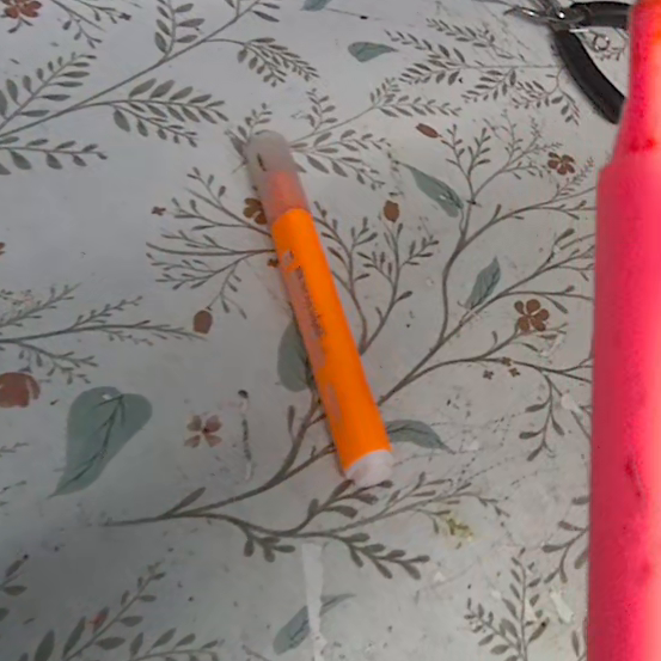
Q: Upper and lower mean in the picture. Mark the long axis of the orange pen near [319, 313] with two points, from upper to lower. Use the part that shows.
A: [261, 132] and [375, 485]
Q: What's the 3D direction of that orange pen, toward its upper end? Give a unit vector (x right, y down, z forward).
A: [-0.27, -0.82, 0.50]
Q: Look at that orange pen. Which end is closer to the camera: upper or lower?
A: Lower
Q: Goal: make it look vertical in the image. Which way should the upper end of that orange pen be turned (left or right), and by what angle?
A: Turn it right by 18°
